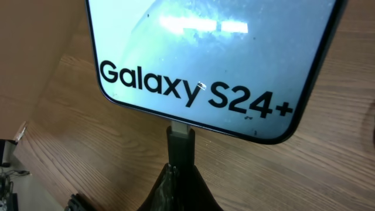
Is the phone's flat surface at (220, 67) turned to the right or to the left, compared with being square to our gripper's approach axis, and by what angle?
19 degrees left
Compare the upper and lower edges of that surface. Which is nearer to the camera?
Upper
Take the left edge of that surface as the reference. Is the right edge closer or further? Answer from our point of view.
Closer
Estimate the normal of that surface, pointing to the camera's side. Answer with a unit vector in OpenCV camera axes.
(-0.33, 0.37, -0.87)
